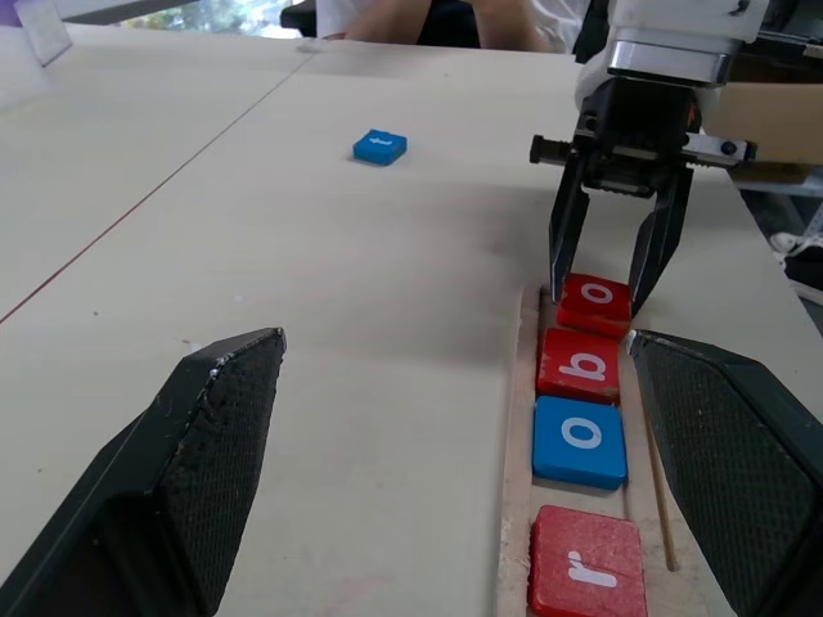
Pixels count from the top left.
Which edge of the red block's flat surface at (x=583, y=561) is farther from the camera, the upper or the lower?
upper
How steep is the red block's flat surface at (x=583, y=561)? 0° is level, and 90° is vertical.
2 degrees
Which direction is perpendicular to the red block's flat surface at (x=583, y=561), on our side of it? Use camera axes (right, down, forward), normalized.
(-0.02, -0.74, -0.67)
